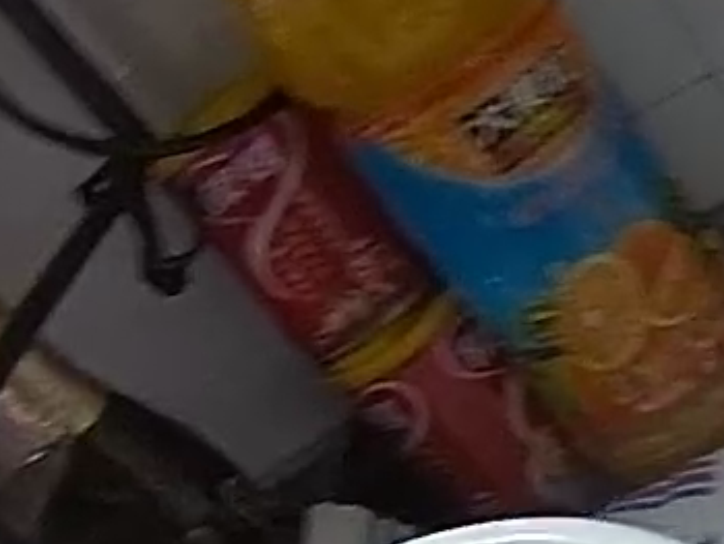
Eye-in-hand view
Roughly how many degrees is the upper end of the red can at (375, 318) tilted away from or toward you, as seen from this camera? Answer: 9 degrees toward.
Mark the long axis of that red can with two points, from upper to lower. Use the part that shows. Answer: (211, 127) and (542, 511)
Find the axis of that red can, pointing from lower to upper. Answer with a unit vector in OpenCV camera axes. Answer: [-0.65, -0.75, -0.12]
